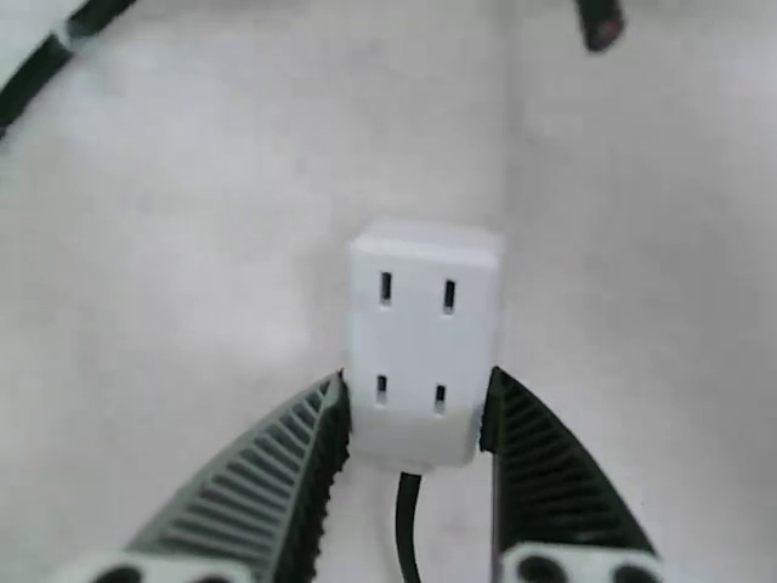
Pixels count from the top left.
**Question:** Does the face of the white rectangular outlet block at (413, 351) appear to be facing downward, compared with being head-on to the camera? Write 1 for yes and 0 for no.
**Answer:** 1

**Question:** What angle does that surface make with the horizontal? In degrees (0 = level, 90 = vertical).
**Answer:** 9 deg.

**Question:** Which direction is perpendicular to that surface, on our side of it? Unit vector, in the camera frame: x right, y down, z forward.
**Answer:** x=-0.15, y=0.38, z=-0.91

